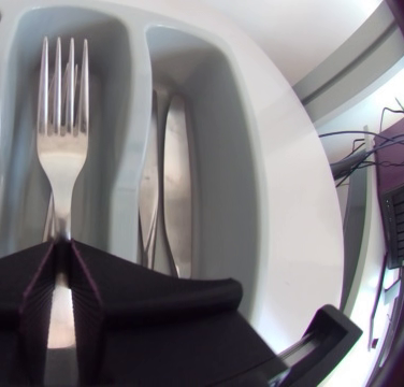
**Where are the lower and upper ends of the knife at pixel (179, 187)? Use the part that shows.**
(176, 277) and (171, 96)

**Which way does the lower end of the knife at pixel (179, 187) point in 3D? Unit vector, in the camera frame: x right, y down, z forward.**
x=0.05, y=0.97, z=-0.23

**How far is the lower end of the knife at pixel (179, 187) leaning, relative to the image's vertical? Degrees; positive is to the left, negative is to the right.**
-1

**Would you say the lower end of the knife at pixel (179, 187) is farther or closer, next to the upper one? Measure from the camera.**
closer

